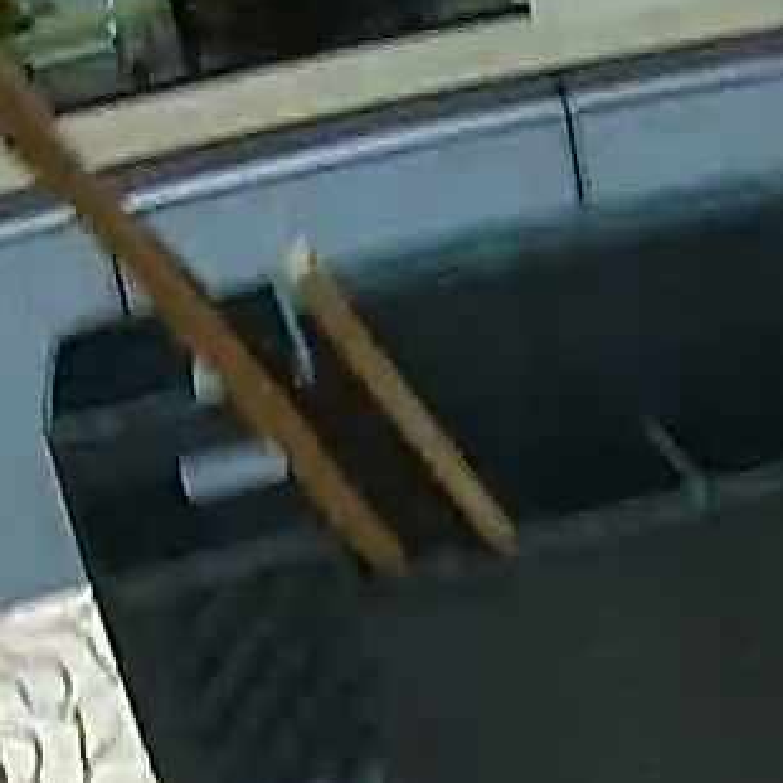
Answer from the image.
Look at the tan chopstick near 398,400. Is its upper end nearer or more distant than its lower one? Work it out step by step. Ends: upper 284,250; lower 512,551
Axis, lower to upper (right, down, forward): [-0.48, -0.64, -0.60]
Result: nearer
